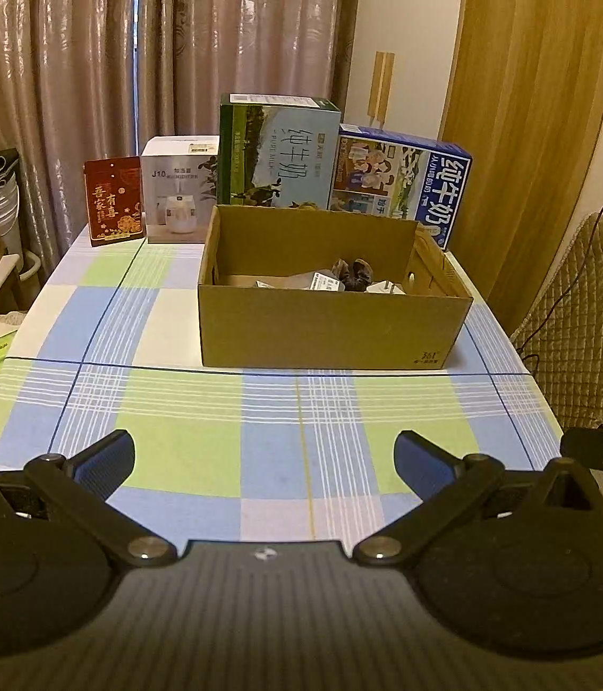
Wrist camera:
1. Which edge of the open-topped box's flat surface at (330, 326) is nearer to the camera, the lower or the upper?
Upper.
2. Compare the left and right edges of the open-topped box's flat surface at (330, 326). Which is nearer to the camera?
Left.
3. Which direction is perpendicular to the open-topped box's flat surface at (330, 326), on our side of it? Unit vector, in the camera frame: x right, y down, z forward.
[0.09, 0.72, -0.69]
